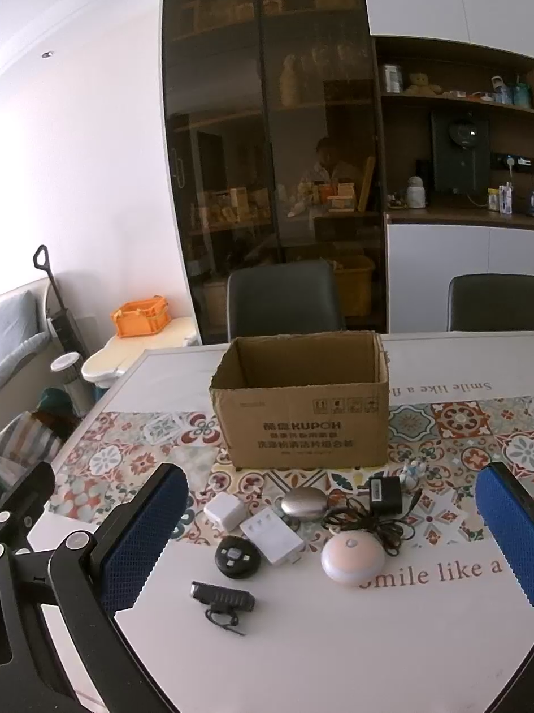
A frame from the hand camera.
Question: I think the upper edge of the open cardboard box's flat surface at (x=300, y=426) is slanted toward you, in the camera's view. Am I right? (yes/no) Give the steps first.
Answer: Normal (right, down, forward): x=-0.19, y=0.50, z=-0.84
Result: Yes

